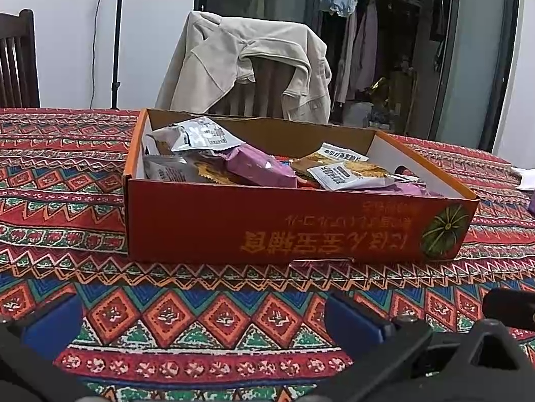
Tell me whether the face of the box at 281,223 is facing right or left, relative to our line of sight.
right
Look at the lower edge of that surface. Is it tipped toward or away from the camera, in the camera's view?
away
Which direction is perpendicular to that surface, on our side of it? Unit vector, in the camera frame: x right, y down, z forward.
x=0.23, y=0.50, z=-0.84
